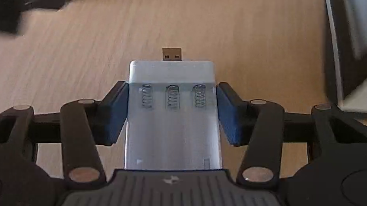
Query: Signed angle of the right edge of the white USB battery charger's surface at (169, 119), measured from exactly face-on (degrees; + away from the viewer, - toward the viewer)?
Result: 2
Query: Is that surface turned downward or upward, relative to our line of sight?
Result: up
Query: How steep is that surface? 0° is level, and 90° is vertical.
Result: 3 degrees
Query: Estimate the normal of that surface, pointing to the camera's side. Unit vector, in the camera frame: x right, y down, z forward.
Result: [0.08, -0.38, -0.92]
